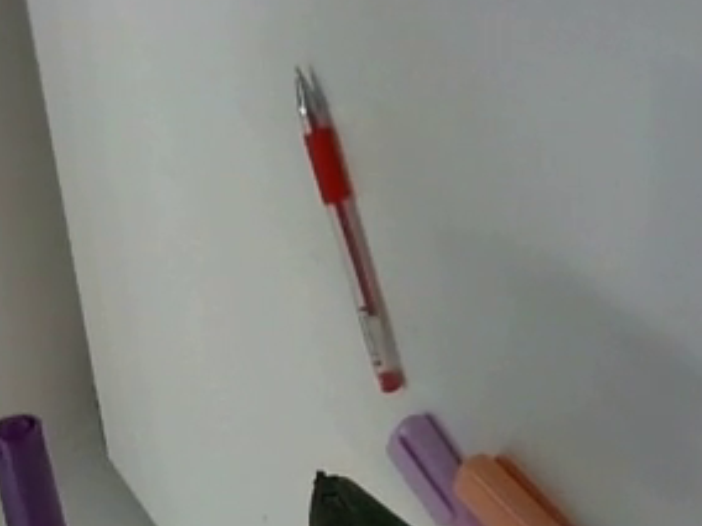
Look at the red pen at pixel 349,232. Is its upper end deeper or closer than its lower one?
closer
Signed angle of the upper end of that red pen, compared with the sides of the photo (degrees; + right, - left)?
-16
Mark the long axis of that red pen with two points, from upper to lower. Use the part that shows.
301,69 and 395,391
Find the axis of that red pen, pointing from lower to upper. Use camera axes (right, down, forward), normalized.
(-0.28, -0.93, -0.25)
